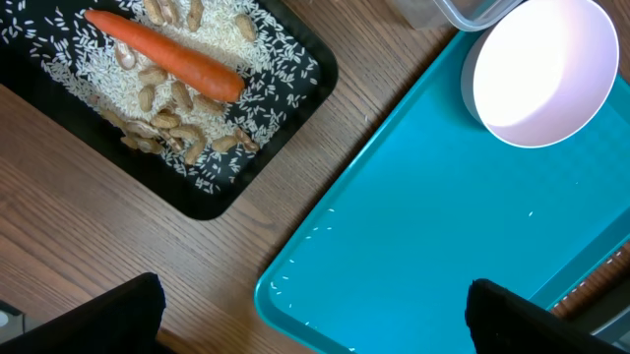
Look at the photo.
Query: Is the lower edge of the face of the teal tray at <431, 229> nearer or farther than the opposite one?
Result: Farther.
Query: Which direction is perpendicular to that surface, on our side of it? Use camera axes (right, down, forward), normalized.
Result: x=0.06, y=0.30, z=-0.95
